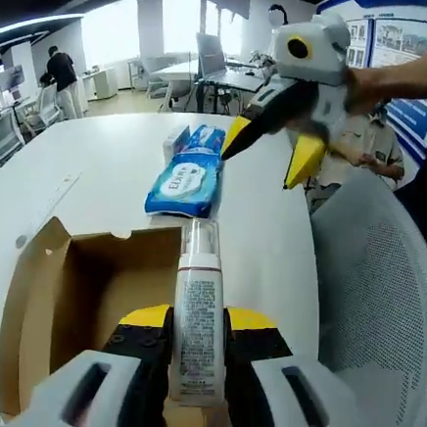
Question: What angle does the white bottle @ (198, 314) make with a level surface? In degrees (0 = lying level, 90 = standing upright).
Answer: 3°

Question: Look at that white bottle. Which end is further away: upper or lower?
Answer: Upper

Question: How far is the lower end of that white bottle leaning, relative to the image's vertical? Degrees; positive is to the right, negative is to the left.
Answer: -2

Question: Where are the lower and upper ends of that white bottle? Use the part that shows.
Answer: (195, 406) and (201, 219)

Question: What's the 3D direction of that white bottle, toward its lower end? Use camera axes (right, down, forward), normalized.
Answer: (0.02, 0.70, -0.71)

